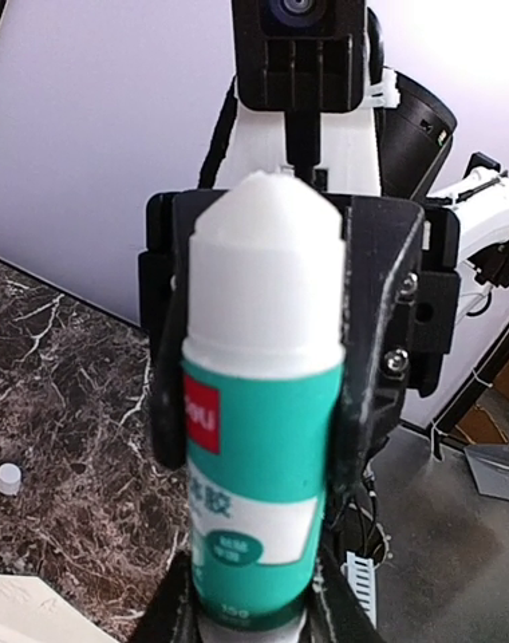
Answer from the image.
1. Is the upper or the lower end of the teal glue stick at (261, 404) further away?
The lower end
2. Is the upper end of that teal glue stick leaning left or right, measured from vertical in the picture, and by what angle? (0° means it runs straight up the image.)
3 degrees right
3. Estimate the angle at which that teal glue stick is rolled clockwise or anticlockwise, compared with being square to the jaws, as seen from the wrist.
3 degrees clockwise
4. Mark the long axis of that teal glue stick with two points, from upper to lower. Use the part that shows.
(270, 173) and (249, 635)
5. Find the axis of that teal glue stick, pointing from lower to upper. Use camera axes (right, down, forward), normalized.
(0.03, -0.97, -0.26)
